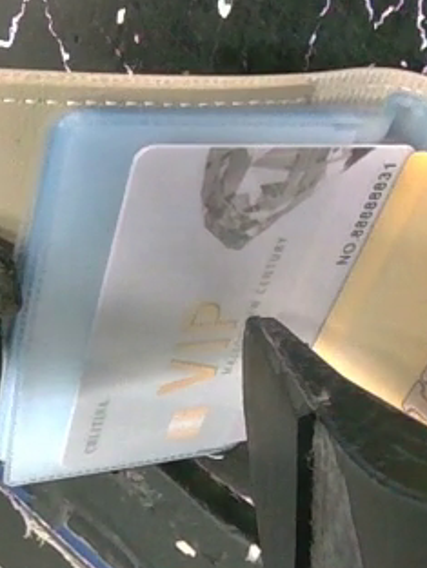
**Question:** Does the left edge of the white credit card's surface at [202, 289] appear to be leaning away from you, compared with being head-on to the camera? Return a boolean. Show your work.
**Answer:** Normal (right, down, forward): x=0.41, y=0.66, z=-0.64
Result: false

